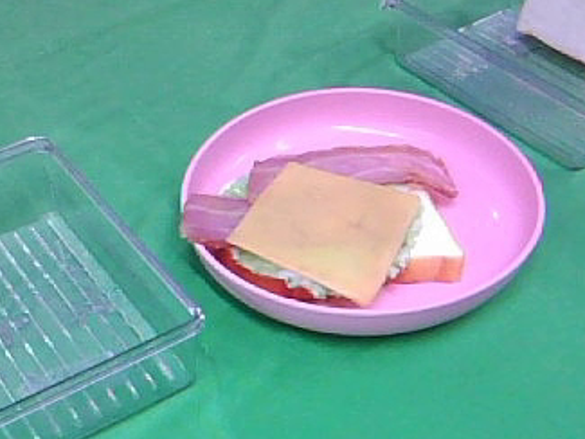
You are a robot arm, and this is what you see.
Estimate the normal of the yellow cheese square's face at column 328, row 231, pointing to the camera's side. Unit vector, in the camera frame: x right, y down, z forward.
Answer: x=0.09, y=-0.61, z=-0.78
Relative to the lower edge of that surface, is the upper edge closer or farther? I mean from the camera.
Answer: farther
